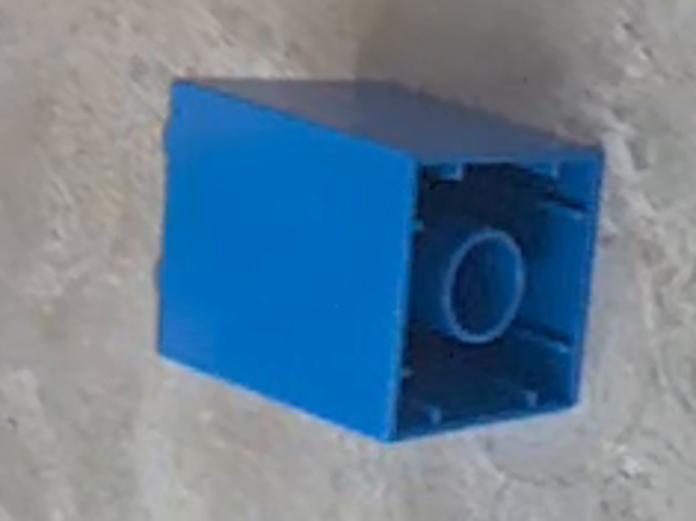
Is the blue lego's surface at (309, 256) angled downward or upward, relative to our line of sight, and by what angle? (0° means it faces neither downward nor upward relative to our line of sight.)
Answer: Down by 7 degrees.
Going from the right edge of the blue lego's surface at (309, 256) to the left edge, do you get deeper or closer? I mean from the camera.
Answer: Deeper.
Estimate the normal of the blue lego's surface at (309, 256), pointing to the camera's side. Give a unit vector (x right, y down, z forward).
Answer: (-0.72, 0.08, -0.69)
